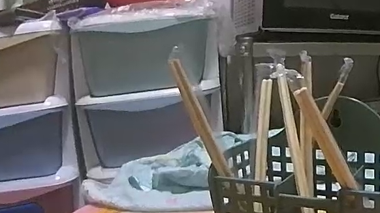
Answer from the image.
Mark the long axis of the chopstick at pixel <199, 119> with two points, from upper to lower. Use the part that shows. <172, 57> and <228, 179>
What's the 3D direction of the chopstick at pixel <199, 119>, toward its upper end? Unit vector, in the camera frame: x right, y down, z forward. [-0.43, -0.90, -0.05]
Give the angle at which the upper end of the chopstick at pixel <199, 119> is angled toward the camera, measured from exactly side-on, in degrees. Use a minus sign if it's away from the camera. 5
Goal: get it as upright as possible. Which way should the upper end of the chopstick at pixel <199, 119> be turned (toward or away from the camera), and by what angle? Turn it toward the camera by 4°
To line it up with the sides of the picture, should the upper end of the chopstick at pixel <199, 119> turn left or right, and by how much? Turn it right by 25°
